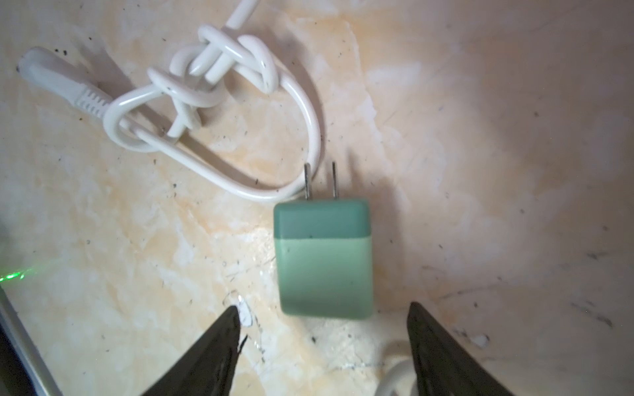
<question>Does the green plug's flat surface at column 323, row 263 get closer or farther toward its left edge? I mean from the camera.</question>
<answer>farther</answer>
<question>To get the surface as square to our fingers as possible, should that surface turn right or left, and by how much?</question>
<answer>turn it right by 14 deg</answer>
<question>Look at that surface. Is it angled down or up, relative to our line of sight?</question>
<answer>down</answer>
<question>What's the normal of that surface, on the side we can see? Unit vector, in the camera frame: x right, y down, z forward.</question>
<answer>(-0.24, 0.09, -0.97)</answer>
